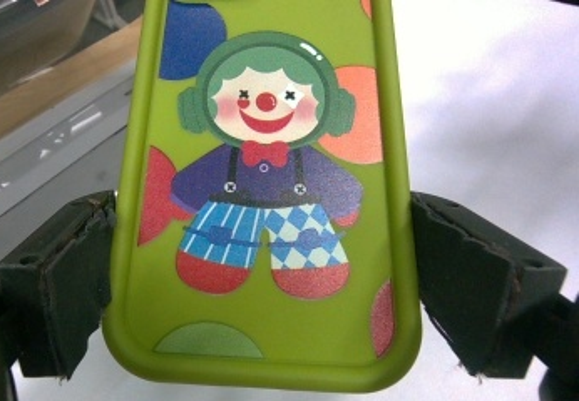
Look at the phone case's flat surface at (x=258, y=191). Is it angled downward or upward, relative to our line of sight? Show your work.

Normal (right, down, forward): [0.13, -0.26, -0.96]
Result: upward

